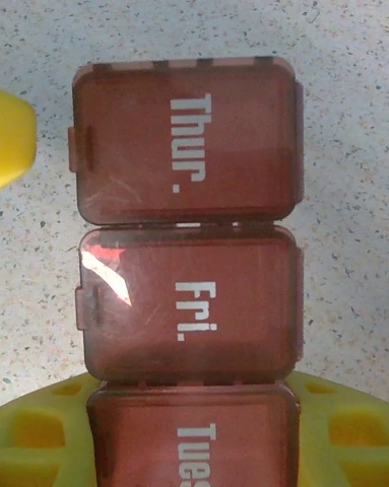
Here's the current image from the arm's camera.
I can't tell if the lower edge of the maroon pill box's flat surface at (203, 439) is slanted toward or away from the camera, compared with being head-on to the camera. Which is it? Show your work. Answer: Normal (right, down, forward): (-0.05, 0.07, -1.00)
Result: away from the camera
